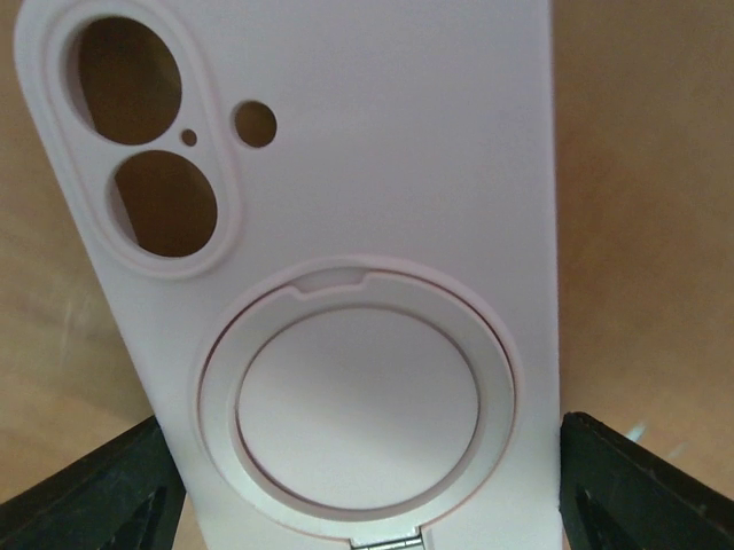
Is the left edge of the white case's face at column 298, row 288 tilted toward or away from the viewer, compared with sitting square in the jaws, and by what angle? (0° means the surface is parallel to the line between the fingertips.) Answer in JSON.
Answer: {"direction": "toward", "degrees": 2}
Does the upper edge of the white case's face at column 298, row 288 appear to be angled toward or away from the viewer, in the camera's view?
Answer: toward
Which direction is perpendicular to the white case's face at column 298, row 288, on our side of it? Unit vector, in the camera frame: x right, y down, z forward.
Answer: x=0.04, y=0.30, z=-0.95
